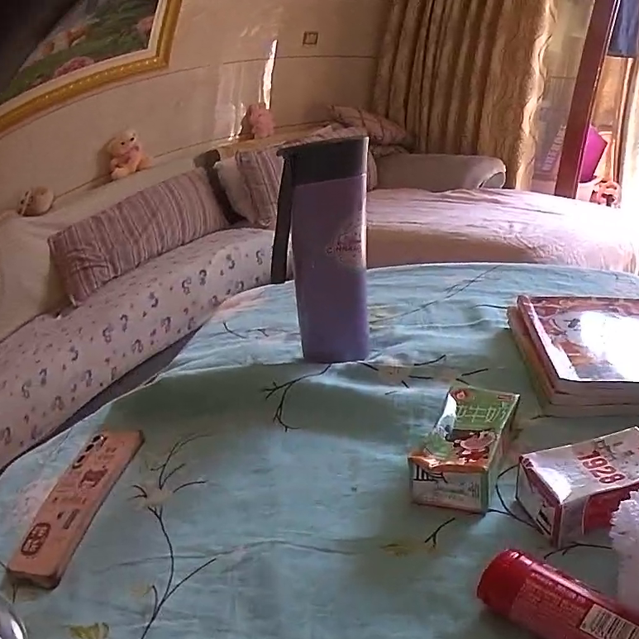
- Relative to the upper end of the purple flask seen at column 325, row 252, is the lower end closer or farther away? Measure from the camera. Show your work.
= Ends: lower column 336, row 365; upper column 323, row 139
Axis, upper to lower (right, down, forward): [0.17, 0.93, 0.33]
Result: Farther away
